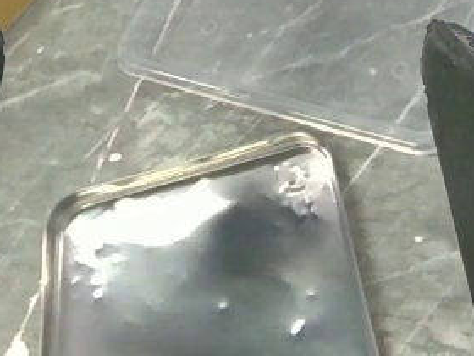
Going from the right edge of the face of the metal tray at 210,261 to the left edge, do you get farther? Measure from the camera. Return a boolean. True
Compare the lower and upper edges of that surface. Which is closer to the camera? Lower.
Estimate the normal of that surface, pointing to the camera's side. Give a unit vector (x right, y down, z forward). (-0.32, -0.40, -0.86)
